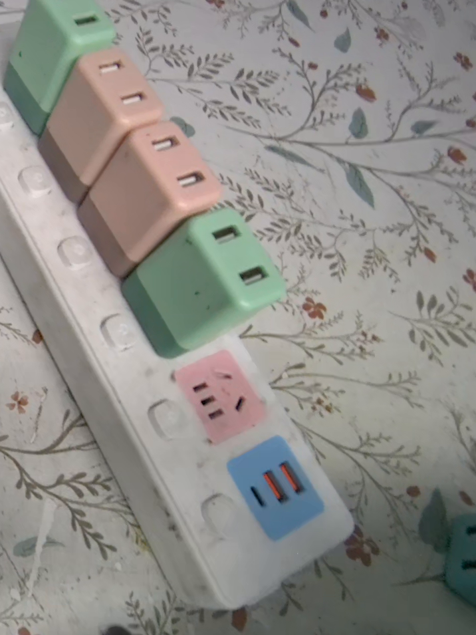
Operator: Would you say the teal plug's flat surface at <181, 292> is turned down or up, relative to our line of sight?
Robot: Down
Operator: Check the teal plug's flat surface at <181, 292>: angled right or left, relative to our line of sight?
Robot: Left
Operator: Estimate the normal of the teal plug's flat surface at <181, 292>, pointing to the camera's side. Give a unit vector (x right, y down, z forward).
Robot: x=-0.56, y=0.25, z=-0.79
